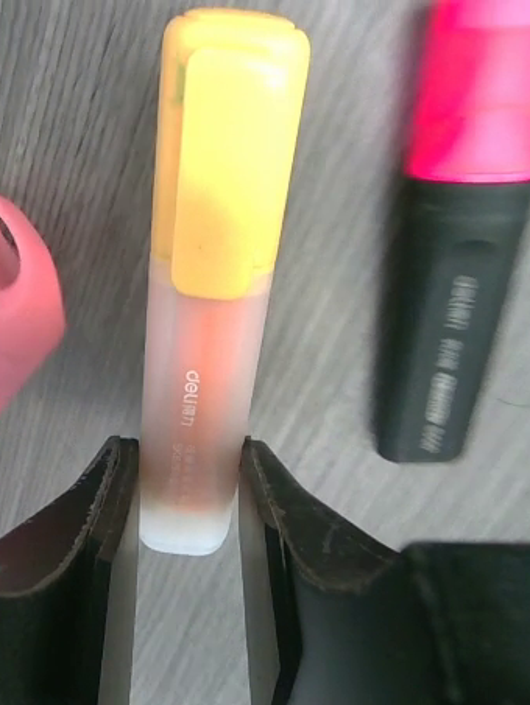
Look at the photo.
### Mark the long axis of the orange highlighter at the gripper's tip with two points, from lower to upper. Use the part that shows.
(184,554) and (239,10)

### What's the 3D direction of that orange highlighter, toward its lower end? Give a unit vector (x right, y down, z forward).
x=-0.14, y=0.86, z=0.49

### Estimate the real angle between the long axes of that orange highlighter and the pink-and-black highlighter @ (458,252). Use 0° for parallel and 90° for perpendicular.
5°

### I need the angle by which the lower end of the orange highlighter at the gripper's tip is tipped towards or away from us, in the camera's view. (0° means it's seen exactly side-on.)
30° away from us

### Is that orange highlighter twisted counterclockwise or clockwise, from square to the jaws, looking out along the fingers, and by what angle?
5° clockwise

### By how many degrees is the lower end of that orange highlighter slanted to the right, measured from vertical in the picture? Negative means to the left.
-6

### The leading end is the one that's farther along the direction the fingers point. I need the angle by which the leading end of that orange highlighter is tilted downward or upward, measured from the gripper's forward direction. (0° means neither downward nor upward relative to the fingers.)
72° upward

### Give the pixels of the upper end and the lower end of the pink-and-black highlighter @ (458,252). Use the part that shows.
(515,0) and (409,464)

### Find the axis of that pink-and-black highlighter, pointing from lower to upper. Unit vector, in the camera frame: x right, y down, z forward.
x=0.05, y=-0.87, z=-0.49

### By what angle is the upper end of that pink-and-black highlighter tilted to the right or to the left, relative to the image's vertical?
13° to the right

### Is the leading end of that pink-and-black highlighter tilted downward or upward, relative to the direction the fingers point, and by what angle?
71° upward

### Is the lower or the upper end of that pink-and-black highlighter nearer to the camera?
the upper end

